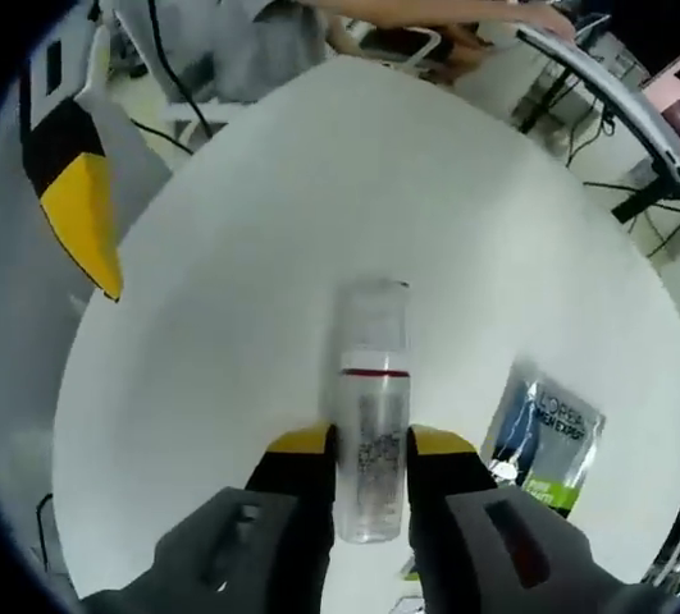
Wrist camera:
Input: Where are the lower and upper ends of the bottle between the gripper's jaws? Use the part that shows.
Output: <367, 543> and <375, 279>
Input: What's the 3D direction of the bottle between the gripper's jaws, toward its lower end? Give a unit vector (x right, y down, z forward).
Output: [-0.06, 0.95, -0.29]
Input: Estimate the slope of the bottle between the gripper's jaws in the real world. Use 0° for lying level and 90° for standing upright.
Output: 2 deg
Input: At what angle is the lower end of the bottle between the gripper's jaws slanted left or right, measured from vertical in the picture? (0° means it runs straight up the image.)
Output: left by 2 deg
